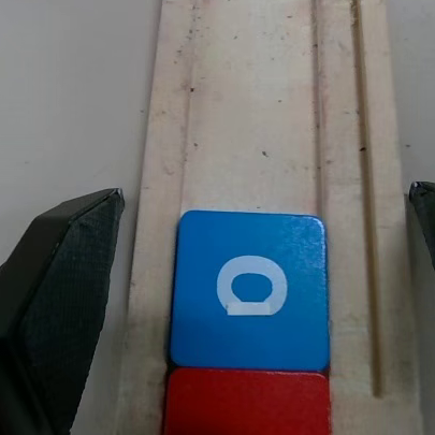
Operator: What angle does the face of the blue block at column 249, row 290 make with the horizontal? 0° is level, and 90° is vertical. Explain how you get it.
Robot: Normal (right, down, forward): x=0.00, y=-0.21, z=-0.98
Up: x=-0.03, y=-0.20, z=-0.98
Result: 2°.
